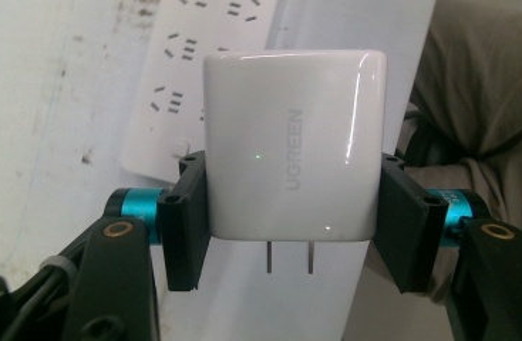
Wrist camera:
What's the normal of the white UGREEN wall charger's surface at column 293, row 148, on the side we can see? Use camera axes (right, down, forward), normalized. (-0.01, 0.21, -0.98)
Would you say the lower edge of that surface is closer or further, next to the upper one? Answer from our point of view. Further.
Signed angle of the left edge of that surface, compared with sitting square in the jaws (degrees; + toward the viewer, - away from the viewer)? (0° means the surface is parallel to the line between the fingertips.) -1
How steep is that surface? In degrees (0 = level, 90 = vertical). 10 deg.
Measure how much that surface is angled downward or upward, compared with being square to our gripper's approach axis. 5 deg upward.
